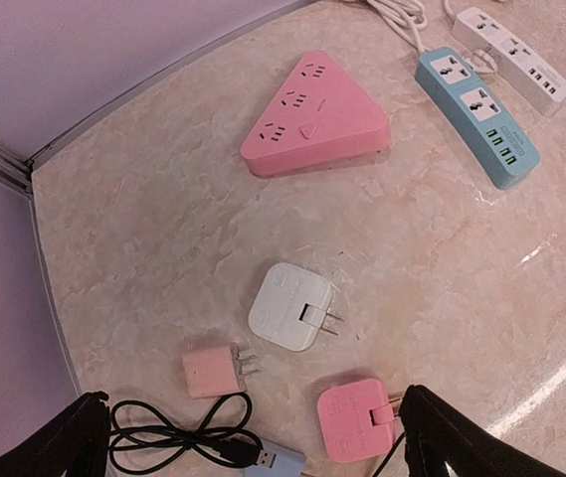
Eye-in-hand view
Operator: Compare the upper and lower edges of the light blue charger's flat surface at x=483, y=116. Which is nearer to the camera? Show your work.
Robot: Normal (right, down, forward): [-0.15, -0.29, -0.95]
Result: Lower
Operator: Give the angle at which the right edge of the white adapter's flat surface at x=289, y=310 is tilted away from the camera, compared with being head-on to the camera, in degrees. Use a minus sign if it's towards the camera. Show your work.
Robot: Normal (right, down, forward): [-0.14, -0.27, -0.95]
Result: -7
